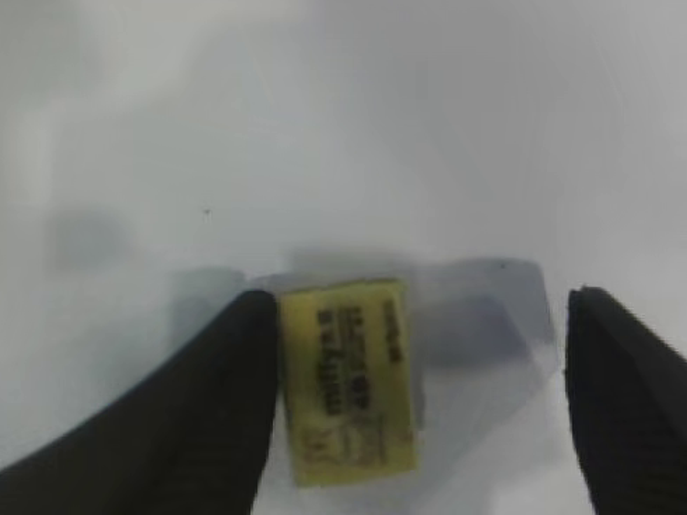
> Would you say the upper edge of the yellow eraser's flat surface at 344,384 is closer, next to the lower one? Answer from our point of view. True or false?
true
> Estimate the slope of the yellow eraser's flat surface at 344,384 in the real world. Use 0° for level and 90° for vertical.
2 degrees
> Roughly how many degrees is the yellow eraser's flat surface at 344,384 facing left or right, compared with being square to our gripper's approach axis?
3 degrees right
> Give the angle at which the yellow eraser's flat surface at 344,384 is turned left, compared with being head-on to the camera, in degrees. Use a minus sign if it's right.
3
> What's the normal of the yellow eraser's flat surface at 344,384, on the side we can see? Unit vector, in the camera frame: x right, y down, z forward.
x=-0.06, y=0.10, z=-0.99
